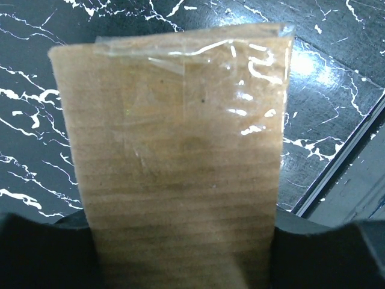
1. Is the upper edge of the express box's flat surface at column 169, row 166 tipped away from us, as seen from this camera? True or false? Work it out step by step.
Normal (right, down, forward): (0.01, 0.26, -0.97)
Result: false
